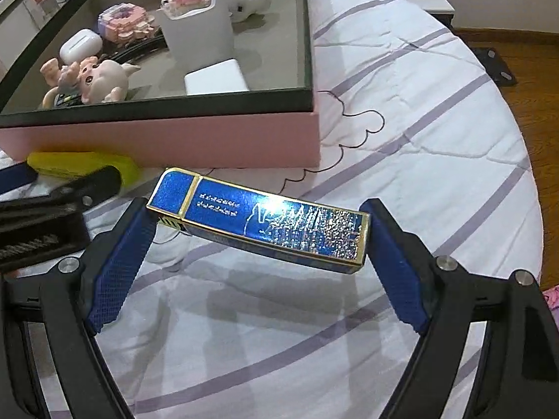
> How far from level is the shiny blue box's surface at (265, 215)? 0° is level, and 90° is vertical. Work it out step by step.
Normal (right, down, forward): x=0.02, y=-0.33, z=-0.94
Up: x=-0.11, y=-0.40, z=-0.91
Result: 9°
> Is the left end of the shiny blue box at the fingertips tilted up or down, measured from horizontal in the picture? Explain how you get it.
Ends: left (152, 189); right (367, 248)
Result: up
